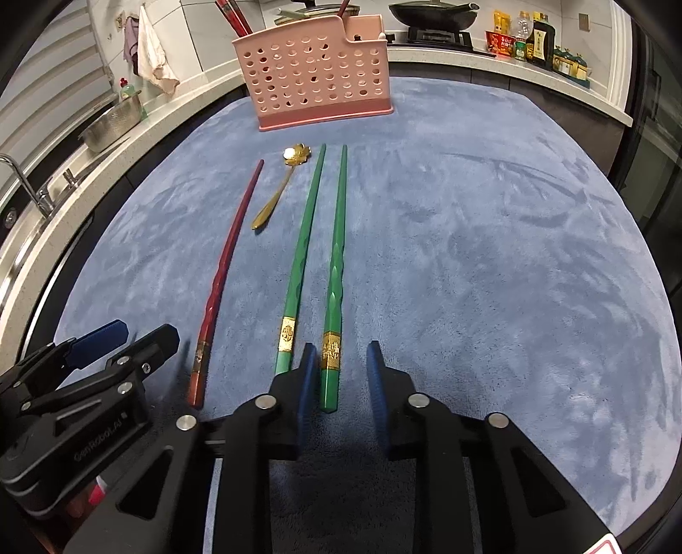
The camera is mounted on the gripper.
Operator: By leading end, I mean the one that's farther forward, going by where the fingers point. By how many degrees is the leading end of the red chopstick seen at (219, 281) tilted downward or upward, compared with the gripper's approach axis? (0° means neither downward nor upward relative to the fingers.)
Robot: 42° upward
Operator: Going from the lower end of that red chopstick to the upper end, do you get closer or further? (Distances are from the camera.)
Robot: further
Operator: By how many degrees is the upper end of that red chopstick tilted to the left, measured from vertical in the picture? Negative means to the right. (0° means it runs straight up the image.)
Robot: -15
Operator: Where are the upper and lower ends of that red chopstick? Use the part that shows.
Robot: (262, 159) and (194, 407)
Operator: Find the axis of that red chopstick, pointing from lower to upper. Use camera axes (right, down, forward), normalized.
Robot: [-0.01, -0.81, 0.58]
